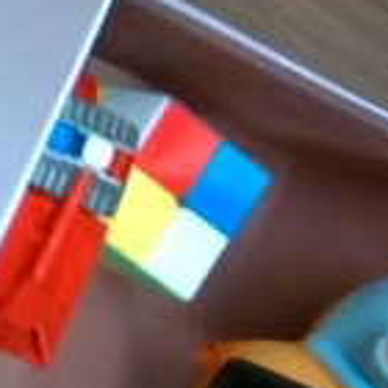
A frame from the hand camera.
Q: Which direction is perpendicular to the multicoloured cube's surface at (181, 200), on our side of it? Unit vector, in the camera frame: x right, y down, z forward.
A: x=0.71, y=0.20, z=-0.68
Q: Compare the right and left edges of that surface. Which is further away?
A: Right.
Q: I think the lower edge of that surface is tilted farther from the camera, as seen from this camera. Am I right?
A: Yes.
